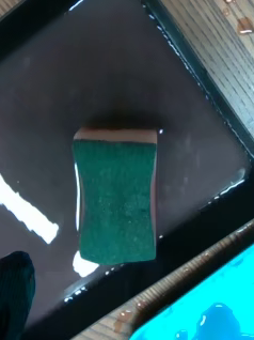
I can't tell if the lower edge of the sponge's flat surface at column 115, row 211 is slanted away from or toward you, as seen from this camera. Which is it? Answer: away
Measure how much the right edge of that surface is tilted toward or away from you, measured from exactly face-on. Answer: 8° toward
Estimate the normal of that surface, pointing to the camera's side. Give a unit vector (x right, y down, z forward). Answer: [-0.10, 0.33, -0.94]
